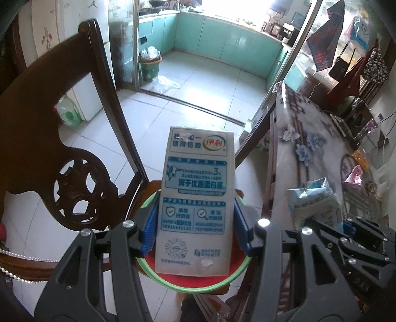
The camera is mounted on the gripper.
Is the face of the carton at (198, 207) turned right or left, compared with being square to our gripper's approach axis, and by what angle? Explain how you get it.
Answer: Normal (right, down, forward): [0.07, -0.27, -0.96]
Fingers: [-0.02, -0.30, 0.95]
Result: 3° right
